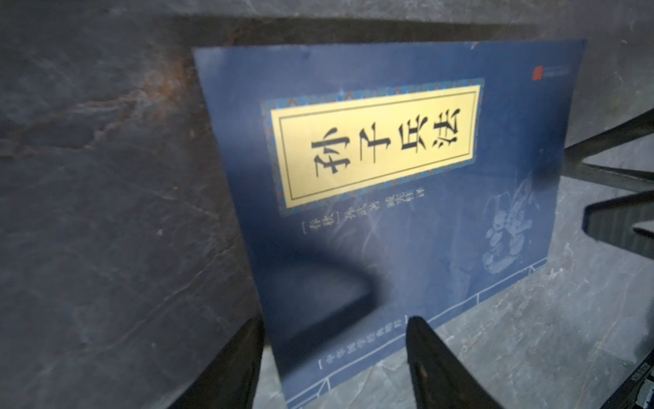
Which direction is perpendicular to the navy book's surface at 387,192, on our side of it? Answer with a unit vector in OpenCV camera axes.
[0.37, 0.26, -0.89]

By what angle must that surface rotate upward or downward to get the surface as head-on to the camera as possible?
Turn it 15° upward.

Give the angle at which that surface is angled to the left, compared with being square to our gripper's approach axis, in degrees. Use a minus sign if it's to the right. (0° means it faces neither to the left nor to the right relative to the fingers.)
-22

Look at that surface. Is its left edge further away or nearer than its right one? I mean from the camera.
Nearer.

